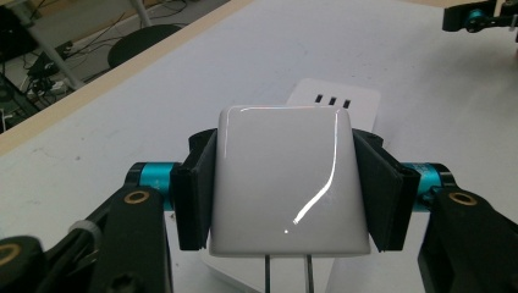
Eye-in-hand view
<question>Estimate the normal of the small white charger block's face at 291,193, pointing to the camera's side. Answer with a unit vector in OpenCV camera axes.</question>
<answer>x=-0.06, y=-0.33, z=-0.94</answer>
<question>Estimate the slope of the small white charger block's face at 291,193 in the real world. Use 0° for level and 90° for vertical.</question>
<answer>21 degrees</answer>
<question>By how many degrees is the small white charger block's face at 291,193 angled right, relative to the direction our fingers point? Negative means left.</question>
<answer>-4</answer>
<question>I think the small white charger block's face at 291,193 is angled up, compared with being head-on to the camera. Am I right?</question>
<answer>Yes</answer>
